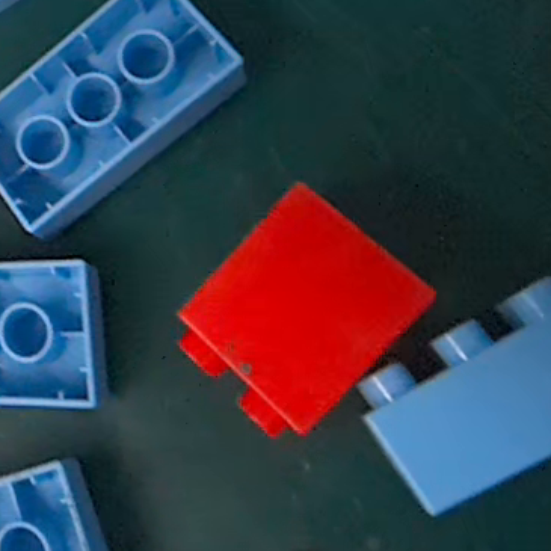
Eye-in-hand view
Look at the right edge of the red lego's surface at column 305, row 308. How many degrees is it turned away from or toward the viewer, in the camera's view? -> 2° toward.
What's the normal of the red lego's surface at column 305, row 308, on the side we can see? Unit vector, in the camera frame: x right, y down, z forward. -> (-0.06, -0.11, -0.99)
